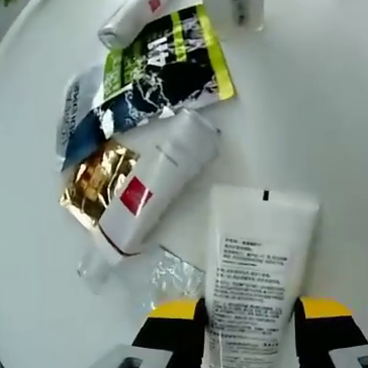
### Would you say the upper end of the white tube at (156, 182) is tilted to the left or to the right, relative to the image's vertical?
to the right

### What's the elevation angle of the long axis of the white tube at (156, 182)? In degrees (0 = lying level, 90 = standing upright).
5 deg

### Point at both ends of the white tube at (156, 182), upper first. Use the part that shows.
(209, 122) and (110, 247)

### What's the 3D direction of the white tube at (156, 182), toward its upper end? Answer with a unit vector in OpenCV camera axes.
(0.64, -0.77, -0.04)

